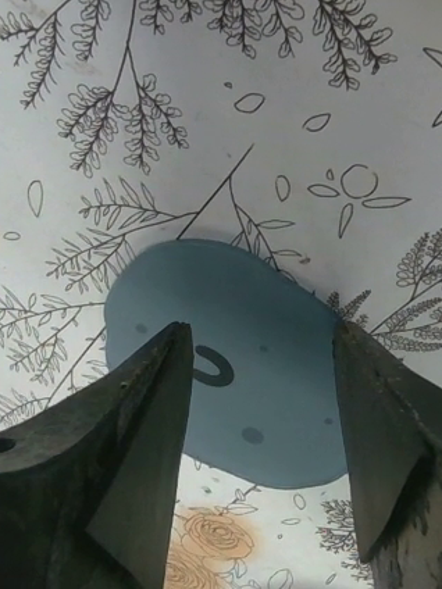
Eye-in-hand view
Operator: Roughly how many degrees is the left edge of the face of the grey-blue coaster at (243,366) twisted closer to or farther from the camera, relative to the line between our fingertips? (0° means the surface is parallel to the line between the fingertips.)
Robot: Farther by 17°.
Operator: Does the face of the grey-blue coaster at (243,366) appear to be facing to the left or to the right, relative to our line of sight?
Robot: Left.
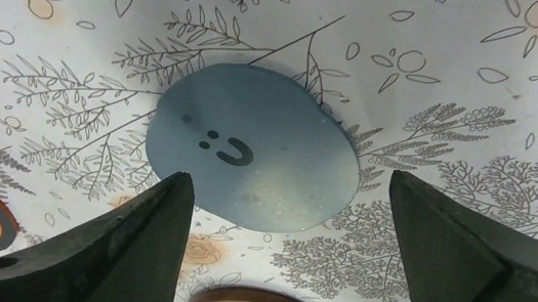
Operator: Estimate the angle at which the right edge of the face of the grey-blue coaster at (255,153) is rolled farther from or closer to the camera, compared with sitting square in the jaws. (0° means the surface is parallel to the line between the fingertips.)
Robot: Closer by 8°.
